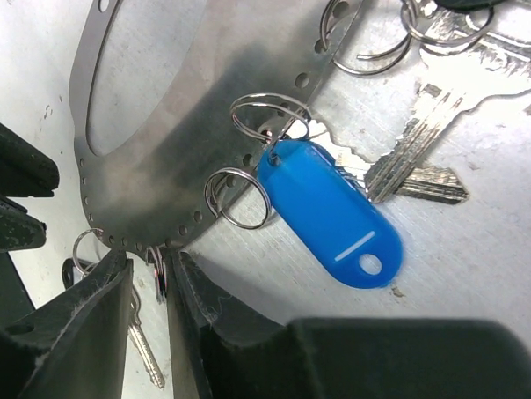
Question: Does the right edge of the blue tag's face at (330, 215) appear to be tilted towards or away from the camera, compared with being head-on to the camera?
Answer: Towards.

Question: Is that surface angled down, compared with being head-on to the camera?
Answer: Yep.

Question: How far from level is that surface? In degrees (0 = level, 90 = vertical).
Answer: 3 deg.

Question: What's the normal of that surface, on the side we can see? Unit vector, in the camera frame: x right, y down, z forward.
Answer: [-0.45, 0.11, -0.89]

